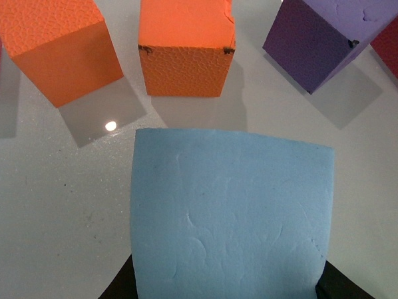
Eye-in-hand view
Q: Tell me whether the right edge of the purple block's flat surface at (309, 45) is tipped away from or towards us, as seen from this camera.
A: Towards
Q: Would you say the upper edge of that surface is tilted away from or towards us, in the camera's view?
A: Towards
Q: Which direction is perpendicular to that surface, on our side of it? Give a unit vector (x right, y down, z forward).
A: [-0.76, 0.61, -0.24]
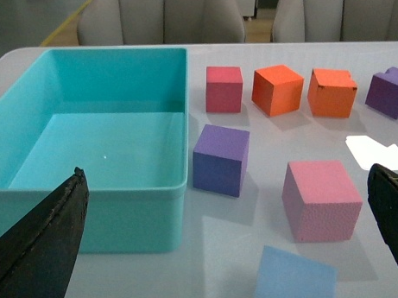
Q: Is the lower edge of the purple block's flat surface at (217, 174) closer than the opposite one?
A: No
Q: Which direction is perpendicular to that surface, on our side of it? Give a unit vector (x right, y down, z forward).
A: [-0.26, 0.63, -0.73]
